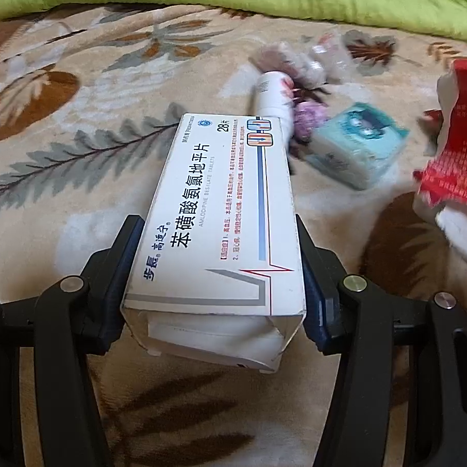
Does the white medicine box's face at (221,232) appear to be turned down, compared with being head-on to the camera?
nope
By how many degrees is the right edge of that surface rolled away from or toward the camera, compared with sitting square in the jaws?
5 degrees toward the camera
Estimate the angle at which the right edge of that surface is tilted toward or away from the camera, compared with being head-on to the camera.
4 degrees toward the camera
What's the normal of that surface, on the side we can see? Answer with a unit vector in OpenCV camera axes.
(-0.03, -0.65, -0.76)
